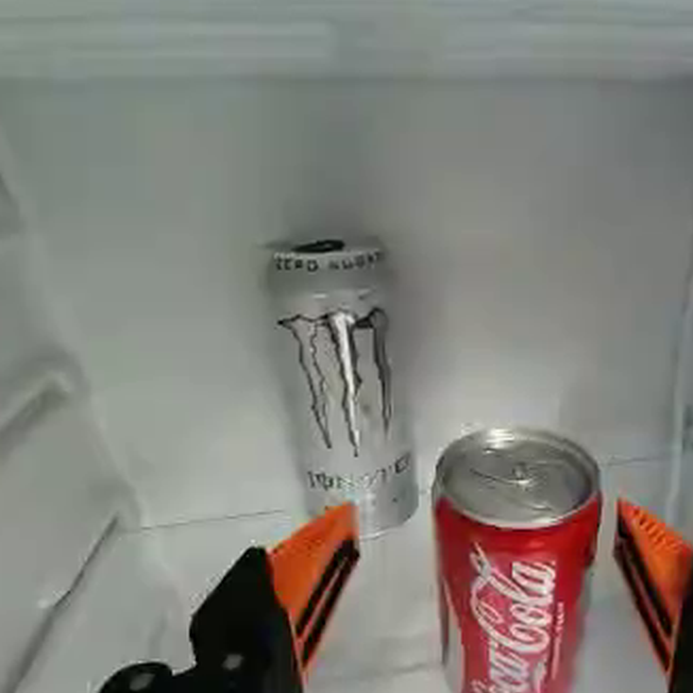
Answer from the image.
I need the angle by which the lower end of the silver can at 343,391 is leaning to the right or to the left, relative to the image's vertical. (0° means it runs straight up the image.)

9 degrees right.

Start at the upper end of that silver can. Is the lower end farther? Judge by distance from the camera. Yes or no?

Yes.

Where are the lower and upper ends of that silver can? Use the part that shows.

366,534 and 320,239

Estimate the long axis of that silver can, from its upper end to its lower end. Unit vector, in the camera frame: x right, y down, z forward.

x=0.12, y=0.93, z=0.35

